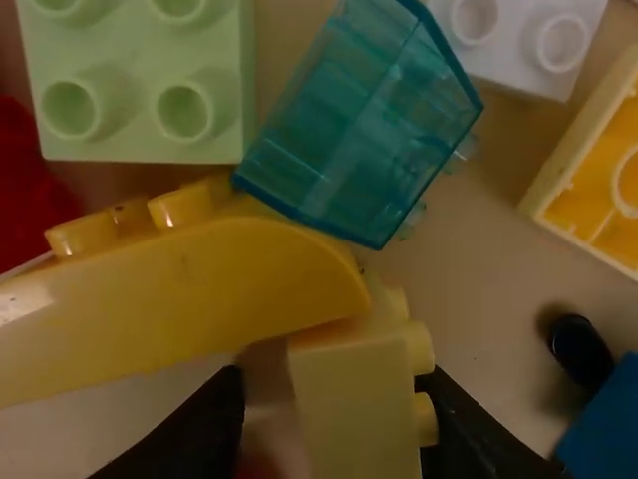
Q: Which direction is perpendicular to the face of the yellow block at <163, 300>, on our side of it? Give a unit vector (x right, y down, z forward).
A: [0.03, 0.25, -0.97]
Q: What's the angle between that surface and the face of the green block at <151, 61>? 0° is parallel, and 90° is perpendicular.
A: 2 degrees
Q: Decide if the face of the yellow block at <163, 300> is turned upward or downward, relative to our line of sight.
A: downward
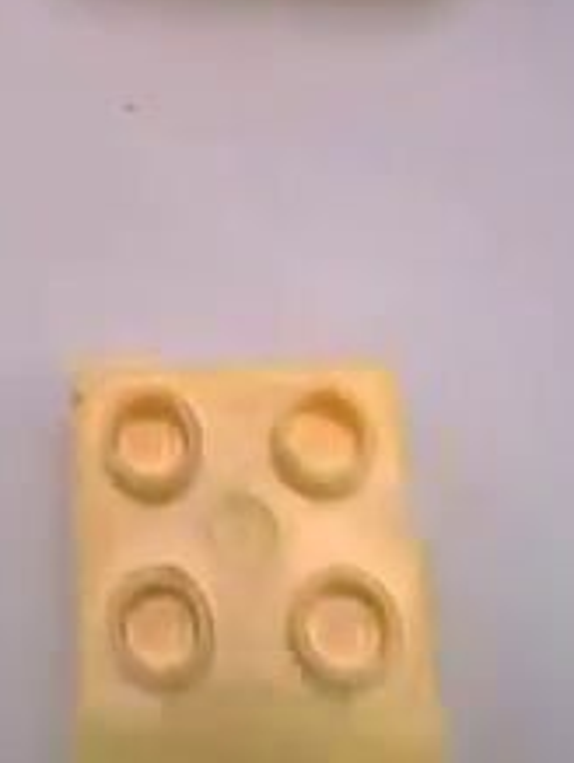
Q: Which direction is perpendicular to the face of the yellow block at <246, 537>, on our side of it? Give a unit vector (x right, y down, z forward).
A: [0.05, -0.28, -0.96]
